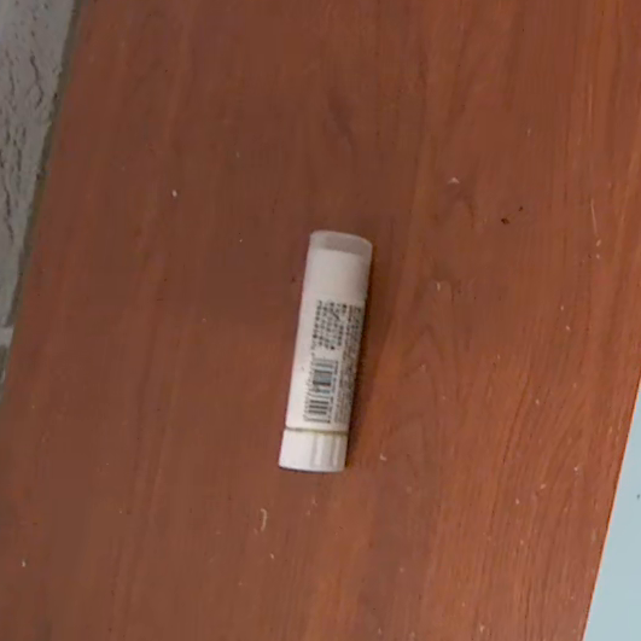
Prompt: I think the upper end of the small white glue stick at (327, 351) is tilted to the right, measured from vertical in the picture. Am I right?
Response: Yes

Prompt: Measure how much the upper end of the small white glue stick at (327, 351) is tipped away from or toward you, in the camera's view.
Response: Away by 3°

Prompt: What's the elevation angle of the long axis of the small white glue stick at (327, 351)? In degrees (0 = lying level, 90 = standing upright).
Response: 1°

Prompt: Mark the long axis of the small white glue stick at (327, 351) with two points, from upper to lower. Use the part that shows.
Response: (345, 232) and (308, 472)

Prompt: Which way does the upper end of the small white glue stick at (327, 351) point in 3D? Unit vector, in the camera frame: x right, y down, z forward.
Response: x=0.15, y=-0.99, z=0.08

